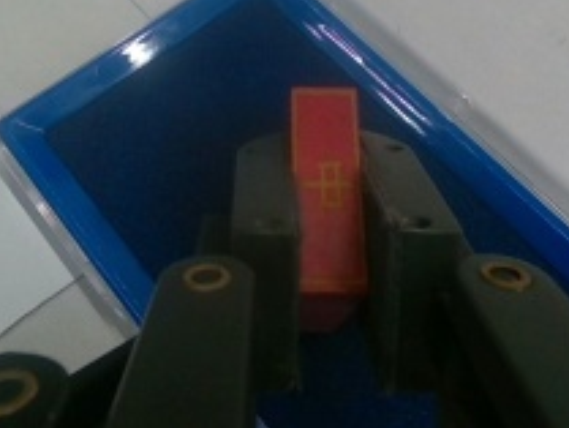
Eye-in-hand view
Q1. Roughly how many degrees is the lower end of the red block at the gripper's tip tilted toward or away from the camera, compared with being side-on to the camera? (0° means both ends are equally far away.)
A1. 21 deg toward

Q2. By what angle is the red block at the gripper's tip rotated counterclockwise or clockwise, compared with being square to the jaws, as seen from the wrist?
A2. 1 deg counterclockwise

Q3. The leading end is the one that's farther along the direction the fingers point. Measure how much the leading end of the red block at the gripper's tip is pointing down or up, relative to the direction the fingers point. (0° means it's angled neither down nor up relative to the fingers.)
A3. 46 deg up

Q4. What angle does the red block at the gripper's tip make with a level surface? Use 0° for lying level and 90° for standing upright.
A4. 1 deg

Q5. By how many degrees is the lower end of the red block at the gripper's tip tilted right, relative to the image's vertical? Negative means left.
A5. 3

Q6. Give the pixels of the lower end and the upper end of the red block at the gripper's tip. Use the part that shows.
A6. 336,331 and 322,87

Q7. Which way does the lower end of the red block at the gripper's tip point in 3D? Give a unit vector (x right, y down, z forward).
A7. [0.02, 0.94, -0.33]

